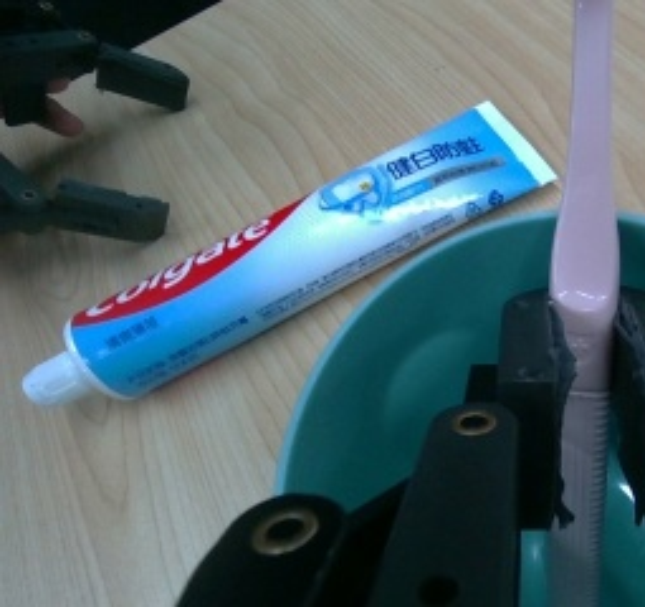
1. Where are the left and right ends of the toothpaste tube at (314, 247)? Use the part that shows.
(33, 401) and (532, 129)
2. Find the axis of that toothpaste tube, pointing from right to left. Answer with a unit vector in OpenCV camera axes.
[-0.85, 0.52, 0.07]
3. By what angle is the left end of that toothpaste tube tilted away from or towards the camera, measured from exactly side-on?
2 deg away from the camera.
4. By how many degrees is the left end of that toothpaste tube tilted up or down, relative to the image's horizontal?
29 deg down.
